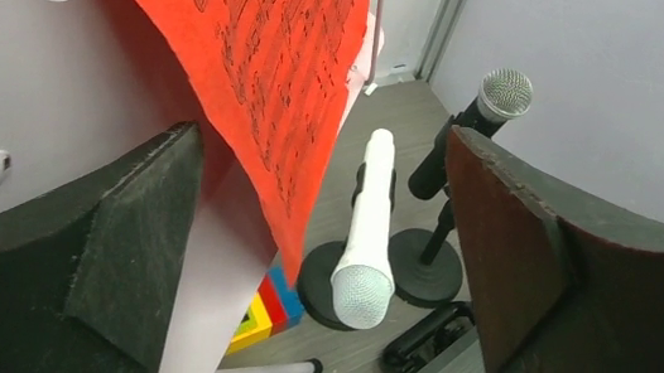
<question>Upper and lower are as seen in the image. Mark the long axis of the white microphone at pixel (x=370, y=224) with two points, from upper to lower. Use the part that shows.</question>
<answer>(x=384, y=129) and (x=355, y=328)</answer>
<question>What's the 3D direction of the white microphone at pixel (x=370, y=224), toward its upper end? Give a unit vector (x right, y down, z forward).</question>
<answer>x=0.16, y=-0.62, z=0.76</answer>
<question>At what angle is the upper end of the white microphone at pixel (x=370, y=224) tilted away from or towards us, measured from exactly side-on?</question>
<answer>49° away.</answer>
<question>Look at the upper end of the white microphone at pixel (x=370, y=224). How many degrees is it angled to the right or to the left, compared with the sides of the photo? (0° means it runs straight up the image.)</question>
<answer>8° right.</answer>
